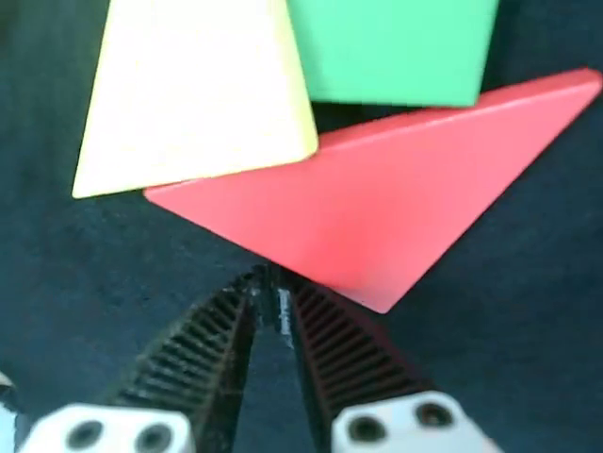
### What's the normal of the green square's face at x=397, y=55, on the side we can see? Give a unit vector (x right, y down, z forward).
[-0.17, 0.53, -0.83]

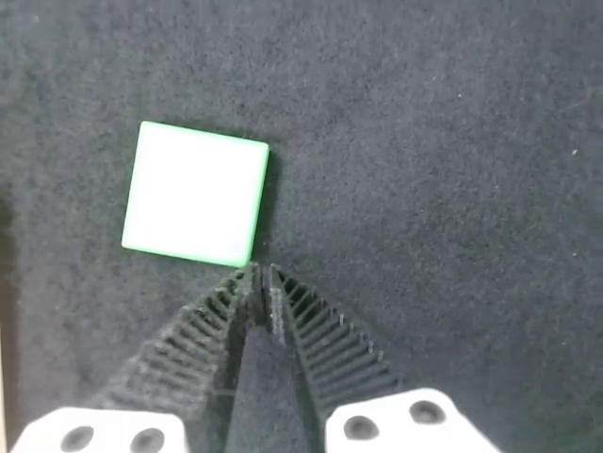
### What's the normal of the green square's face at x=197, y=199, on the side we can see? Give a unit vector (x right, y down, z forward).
[0.03, 0.04, -1.00]

